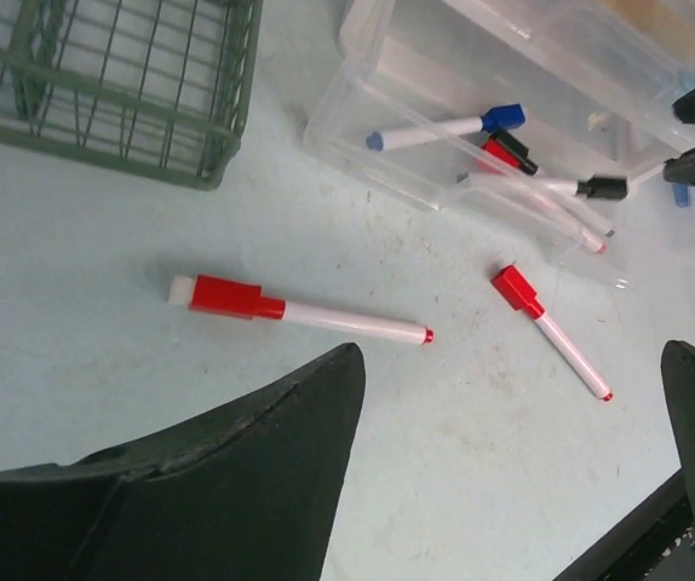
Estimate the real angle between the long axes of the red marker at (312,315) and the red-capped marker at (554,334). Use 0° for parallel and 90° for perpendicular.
36 degrees
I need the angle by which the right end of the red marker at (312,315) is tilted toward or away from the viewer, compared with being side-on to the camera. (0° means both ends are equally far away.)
away from the viewer by 18 degrees
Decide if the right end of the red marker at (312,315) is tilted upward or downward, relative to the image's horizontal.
downward
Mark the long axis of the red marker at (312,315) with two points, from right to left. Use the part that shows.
(433,338) and (170,288)
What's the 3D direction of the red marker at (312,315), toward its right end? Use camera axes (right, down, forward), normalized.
[0.91, 0.22, 0.34]
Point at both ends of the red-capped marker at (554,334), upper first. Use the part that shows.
(500,271) and (610,399)
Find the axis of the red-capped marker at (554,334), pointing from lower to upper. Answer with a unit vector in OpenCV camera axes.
[-0.68, -0.73, -0.08]
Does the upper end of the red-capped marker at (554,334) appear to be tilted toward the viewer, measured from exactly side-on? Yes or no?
yes
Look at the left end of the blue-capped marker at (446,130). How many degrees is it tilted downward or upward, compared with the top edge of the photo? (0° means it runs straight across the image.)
downward by 12 degrees
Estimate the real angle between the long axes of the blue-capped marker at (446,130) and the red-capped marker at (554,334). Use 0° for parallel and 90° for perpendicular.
69 degrees
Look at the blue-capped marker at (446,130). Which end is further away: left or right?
the right end
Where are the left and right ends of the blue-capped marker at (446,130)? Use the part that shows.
(366,146) and (524,114)
